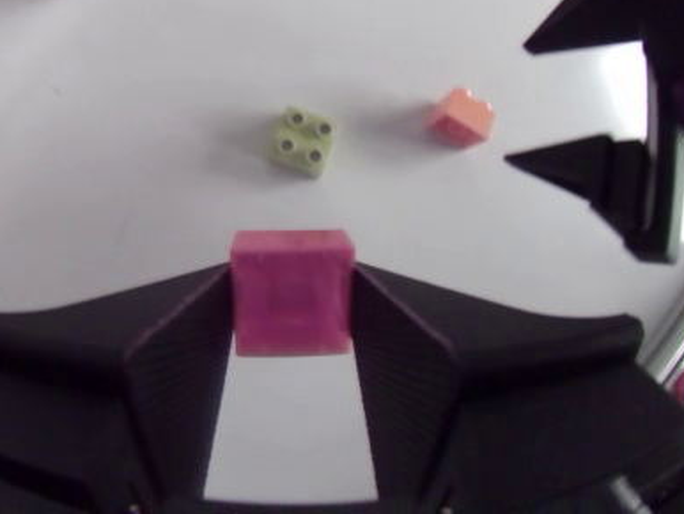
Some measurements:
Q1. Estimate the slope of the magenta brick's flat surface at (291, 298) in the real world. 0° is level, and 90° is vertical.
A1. 14°

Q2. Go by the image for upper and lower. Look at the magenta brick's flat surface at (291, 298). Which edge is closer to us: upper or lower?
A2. upper

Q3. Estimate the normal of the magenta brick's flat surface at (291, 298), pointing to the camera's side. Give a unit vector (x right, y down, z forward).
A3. x=0.12, y=0.29, z=-0.95

